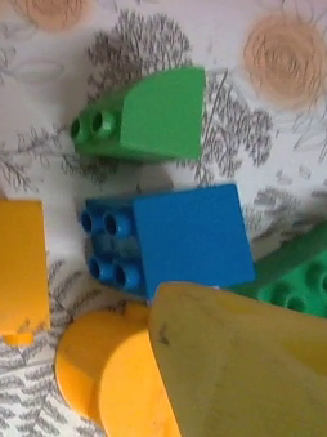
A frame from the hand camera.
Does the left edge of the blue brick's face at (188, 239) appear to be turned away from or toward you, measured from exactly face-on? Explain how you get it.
Normal (right, down, forward): [0.56, 0.00, -0.83]
Result: toward
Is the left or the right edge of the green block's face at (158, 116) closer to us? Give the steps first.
Normal (right, down, forward): [0.56, 0.04, -0.83]
Result: left
